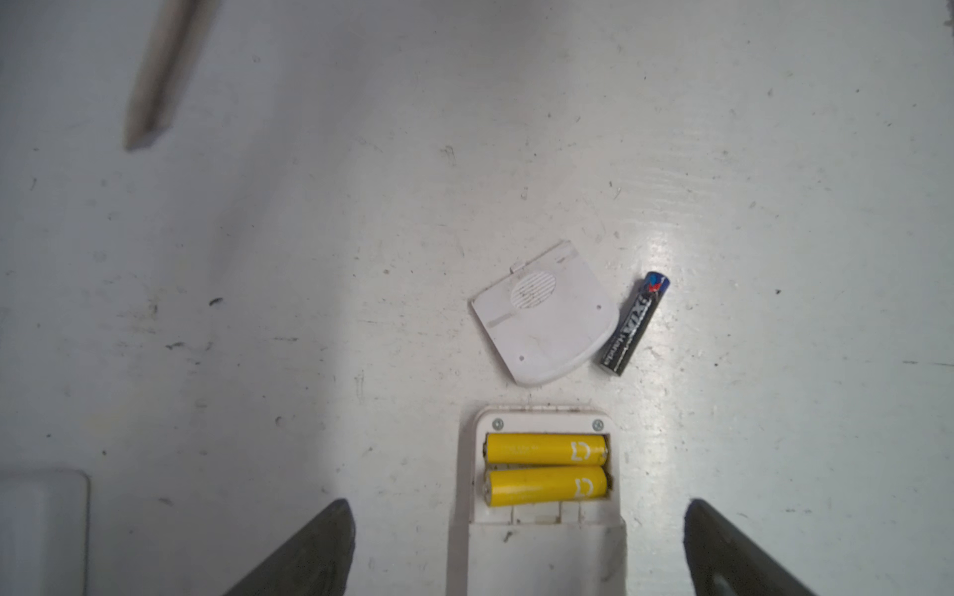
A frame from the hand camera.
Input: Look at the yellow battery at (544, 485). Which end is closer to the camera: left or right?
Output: the left end
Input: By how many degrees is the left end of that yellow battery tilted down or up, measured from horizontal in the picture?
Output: down by 4°
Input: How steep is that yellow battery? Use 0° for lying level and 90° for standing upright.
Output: 9°
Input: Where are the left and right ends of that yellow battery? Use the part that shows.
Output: (484, 489) and (607, 481)
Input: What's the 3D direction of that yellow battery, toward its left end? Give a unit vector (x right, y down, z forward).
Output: [-0.99, -0.04, -0.11]
